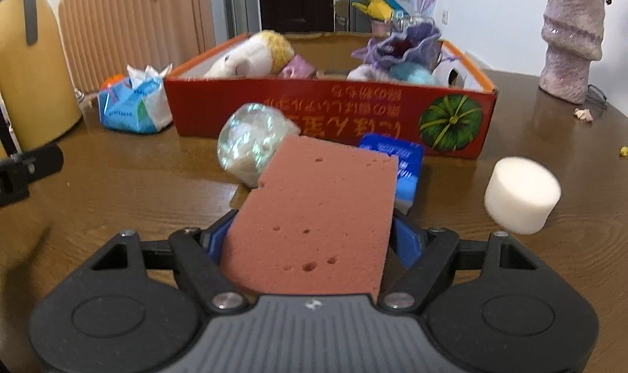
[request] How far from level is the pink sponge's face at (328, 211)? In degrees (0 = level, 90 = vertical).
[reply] 9 deg
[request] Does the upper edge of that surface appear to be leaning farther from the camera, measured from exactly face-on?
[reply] Yes
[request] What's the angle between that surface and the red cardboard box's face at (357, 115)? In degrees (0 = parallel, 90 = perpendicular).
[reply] 85 deg
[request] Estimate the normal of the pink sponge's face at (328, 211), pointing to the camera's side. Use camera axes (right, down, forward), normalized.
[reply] (0.01, -0.67, -0.75)
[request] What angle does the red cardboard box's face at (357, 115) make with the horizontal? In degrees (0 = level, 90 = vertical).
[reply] 88 deg
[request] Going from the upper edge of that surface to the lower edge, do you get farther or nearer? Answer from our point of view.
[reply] Farther
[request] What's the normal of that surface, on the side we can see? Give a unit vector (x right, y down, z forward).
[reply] (-0.20, 0.66, -0.72)
